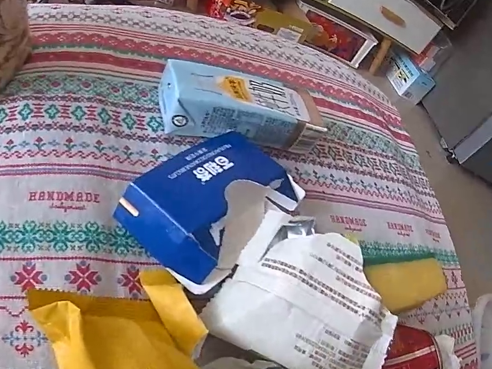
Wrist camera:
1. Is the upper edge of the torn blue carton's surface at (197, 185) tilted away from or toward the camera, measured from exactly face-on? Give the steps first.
Normal (right, down, forward): [0.30, -0.67, -0.68]
Result: away
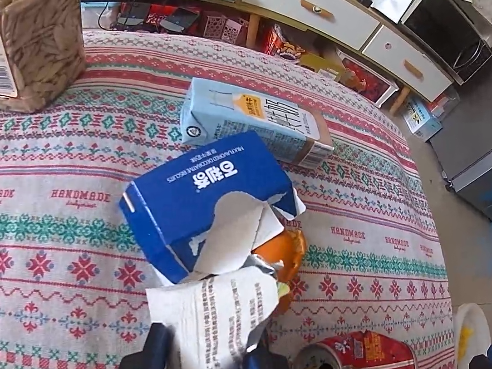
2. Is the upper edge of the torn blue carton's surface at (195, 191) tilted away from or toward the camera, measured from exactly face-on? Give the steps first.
Normal (right, down, forward): [0.25, -0.63, -0.73]
Result: away
